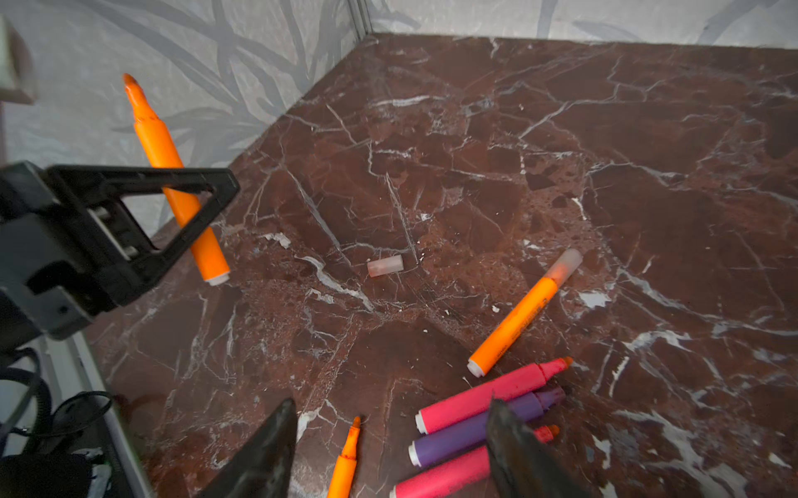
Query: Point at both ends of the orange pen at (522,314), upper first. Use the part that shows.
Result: (578,251) and (471,372)
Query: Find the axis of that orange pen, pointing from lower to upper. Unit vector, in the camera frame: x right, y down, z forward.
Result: [0.73, -0.64, 0.23]
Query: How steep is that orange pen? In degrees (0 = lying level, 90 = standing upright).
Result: 1°.
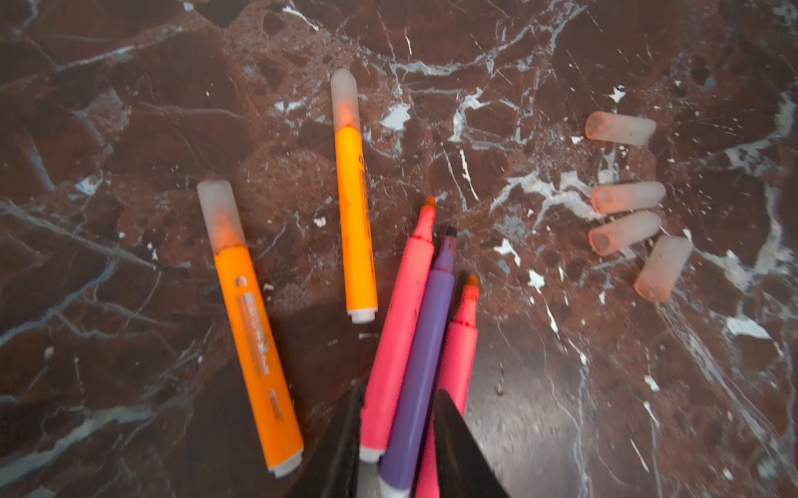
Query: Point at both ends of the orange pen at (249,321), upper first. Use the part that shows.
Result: (212,179) and (288,473)
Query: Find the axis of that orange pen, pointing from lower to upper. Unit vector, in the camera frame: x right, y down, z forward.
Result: [-0.37, -0.91, 0.19]
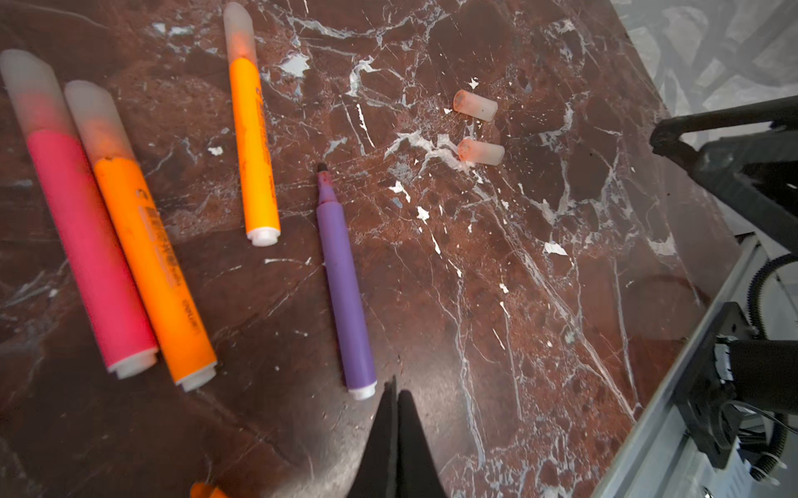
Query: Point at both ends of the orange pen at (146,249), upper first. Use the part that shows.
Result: (82,81) and (198,386)
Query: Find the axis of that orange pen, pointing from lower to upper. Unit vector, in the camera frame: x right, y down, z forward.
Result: [-0.44, -0.90, 0.08]
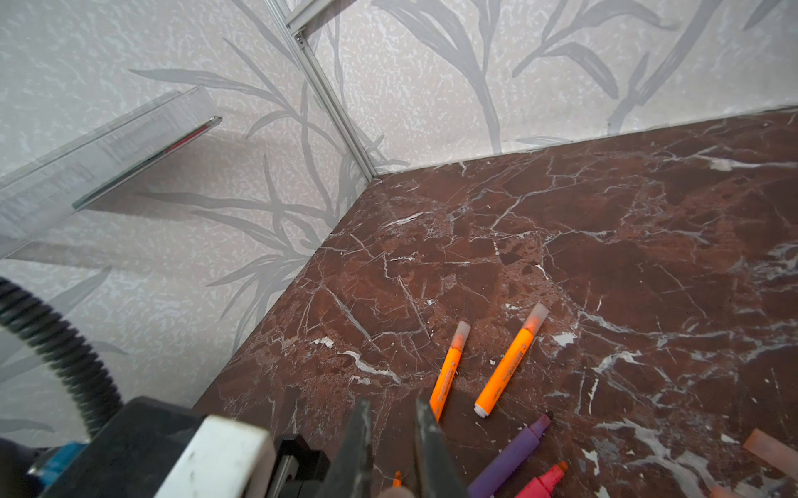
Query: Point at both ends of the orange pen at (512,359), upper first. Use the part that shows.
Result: (543,305) and (479,415)
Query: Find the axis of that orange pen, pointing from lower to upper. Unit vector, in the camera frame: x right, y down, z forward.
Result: [0.64, -0.68, 0.36]
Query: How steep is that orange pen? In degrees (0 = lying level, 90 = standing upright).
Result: 1°.
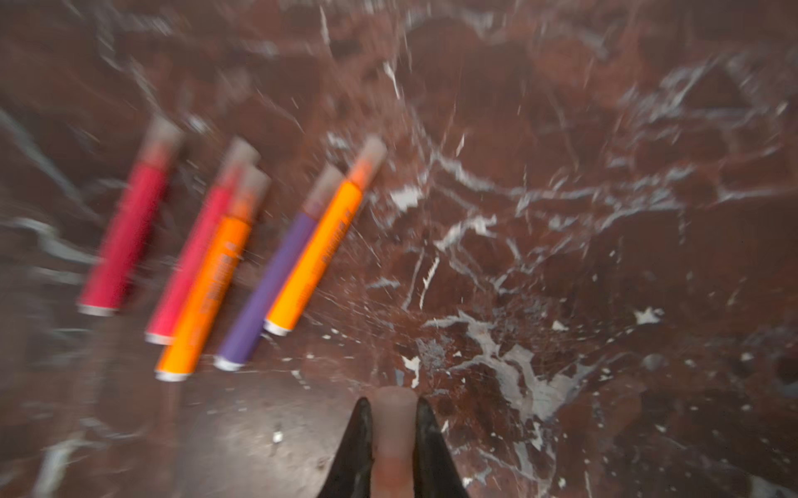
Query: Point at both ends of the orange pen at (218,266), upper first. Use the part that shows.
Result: (259,168) and (169,381)
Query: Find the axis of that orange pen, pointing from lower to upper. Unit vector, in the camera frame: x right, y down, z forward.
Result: [0.28, -0.93, 0.23]
